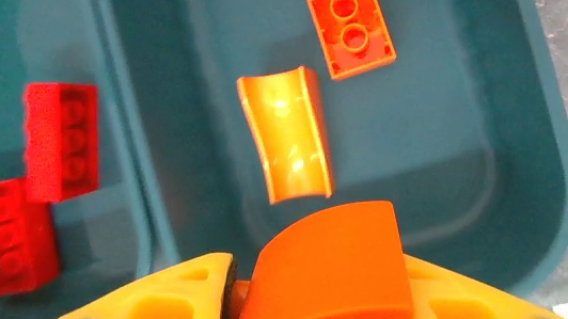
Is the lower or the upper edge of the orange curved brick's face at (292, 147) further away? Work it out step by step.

Normal (right, down, forward): x=-0.15, y=0.38, z=-0.91
Result: the lower edge

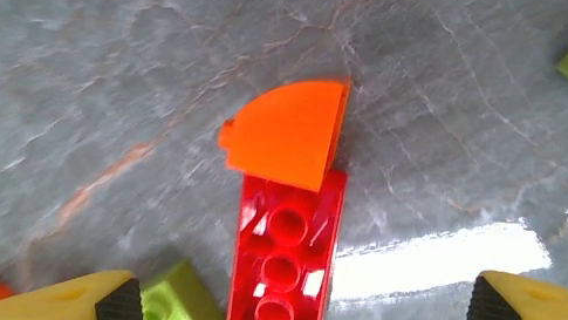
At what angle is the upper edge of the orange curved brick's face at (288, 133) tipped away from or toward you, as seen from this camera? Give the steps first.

Normal (right, down, forward): x=-0.22, y=0.23, z=-0.95
Result: toward me by 11°

